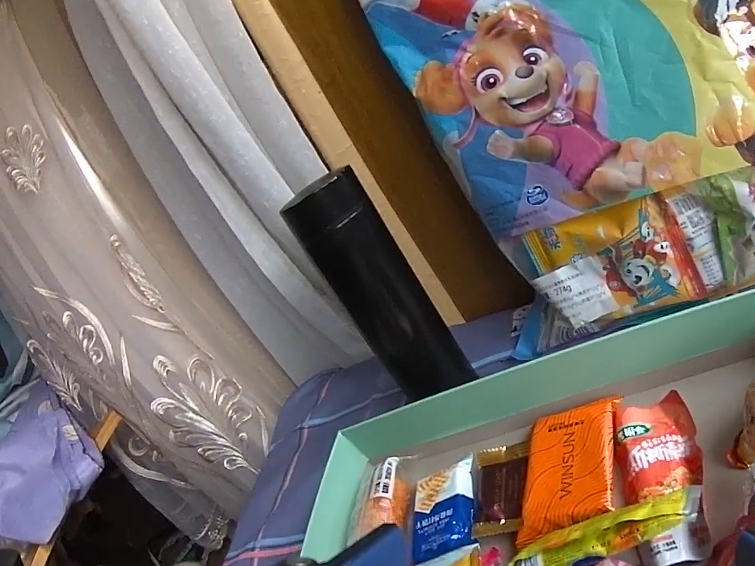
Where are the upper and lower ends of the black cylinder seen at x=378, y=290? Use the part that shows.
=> x=314, y=181 and x=447, y=398
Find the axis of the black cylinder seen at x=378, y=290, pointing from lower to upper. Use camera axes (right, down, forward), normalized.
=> x=-0.51, y=-0.80, z=-0.31
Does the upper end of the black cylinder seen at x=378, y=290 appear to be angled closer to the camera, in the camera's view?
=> yes
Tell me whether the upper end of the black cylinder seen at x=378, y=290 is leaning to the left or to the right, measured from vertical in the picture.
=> left
